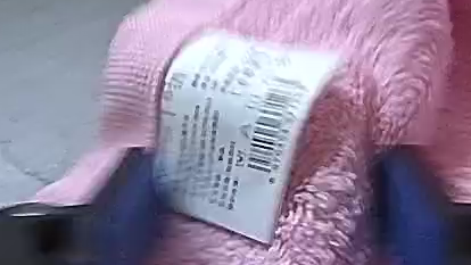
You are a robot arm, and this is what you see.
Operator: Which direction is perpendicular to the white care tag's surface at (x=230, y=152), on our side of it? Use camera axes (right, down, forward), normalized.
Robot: (-0.32, 0.09, -0.94)
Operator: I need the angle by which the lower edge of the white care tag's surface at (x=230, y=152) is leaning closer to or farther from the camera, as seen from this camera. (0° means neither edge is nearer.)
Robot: farther by 7 degrees
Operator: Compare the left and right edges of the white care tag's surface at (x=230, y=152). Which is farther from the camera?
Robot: left
